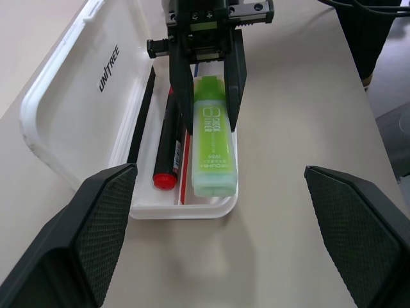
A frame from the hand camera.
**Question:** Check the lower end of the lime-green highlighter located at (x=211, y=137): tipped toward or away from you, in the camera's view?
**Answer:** toward

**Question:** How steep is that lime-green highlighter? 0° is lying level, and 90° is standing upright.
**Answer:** 0°

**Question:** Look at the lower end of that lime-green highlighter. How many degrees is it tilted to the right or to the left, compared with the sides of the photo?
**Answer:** 4° right

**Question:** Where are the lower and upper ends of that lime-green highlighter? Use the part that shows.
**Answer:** (x=216, y=197) and (x=207, y=76)

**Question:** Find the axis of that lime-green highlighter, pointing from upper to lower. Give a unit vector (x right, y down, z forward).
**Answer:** x=0.04, y=0.81, z=-0.58

